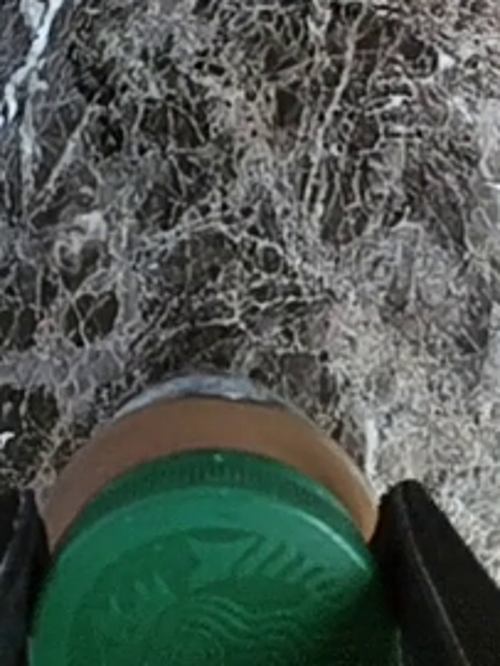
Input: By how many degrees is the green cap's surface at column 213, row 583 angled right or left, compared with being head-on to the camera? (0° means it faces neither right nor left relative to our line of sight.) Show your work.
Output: Normal (right, down, forward): (0.06, 0.04, -1.00)
Result: right by 1°
